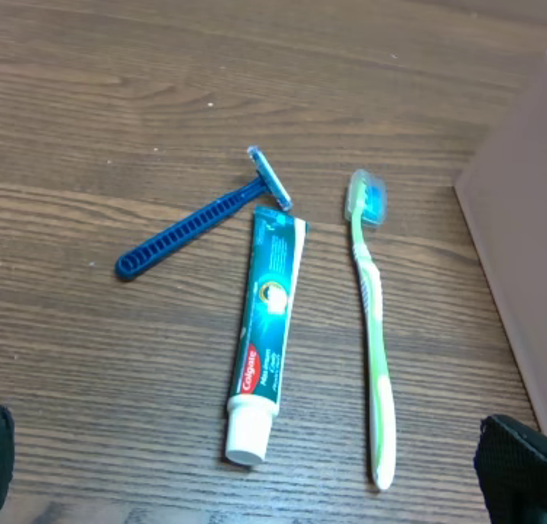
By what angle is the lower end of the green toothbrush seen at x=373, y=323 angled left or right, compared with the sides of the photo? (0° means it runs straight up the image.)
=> 6° right
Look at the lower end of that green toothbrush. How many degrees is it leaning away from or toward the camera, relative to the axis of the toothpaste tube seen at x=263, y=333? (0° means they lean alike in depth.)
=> 4° away
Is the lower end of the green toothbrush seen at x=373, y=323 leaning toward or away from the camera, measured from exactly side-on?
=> toward
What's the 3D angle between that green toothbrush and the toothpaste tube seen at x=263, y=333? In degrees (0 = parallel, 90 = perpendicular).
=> 5°
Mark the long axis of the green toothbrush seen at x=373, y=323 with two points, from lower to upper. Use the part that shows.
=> x=389, y=490 and x=357, y=169
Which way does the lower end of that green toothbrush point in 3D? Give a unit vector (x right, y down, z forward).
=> x=-0.04, y=0.78, z=-0.63
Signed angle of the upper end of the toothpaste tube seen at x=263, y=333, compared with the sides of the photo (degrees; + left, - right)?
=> -8
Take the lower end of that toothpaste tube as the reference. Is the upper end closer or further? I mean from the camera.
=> further
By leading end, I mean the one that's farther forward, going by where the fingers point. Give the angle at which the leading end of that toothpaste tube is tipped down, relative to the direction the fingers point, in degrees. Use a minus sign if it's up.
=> -22
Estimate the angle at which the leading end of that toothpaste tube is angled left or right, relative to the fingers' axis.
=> 8° right
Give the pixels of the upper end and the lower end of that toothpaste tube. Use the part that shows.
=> x=280, y=209 and x=245, y=465
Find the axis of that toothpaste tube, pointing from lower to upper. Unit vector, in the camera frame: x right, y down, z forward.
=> x=0.10, y=-0.74, z=0.67
